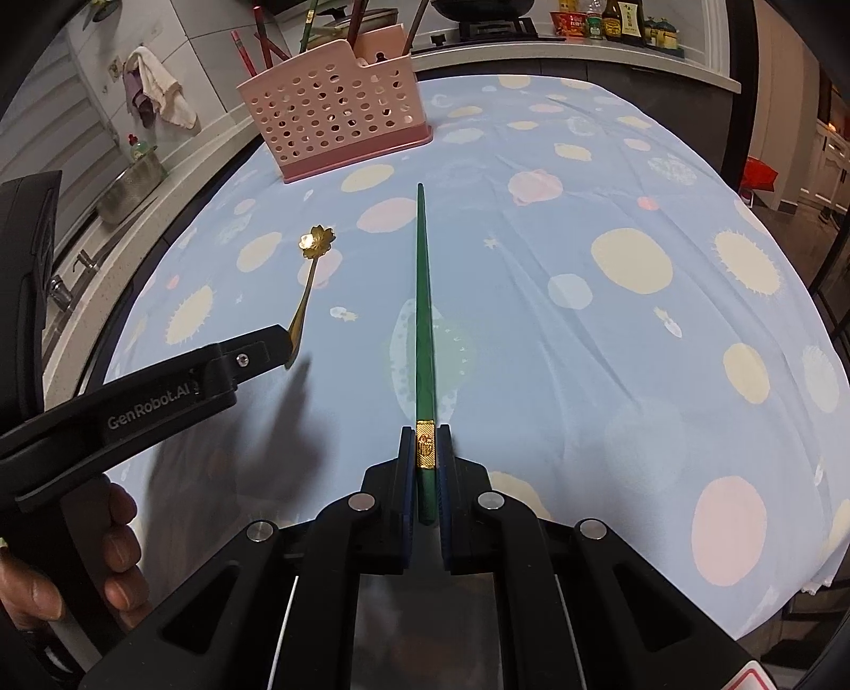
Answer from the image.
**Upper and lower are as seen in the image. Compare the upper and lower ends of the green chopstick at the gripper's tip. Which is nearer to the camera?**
lower

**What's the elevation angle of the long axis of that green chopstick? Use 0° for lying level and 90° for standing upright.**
4 degrees

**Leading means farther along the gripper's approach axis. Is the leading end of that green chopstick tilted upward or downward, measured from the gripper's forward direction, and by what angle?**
39 degrees up

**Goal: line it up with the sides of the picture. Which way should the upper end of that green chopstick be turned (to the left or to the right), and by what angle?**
turn it 1 degree right

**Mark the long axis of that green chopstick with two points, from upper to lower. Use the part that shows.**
(420, 183) and (428, 525)

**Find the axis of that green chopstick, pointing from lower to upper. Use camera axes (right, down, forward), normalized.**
(-0.02, -0.79, 0.61)

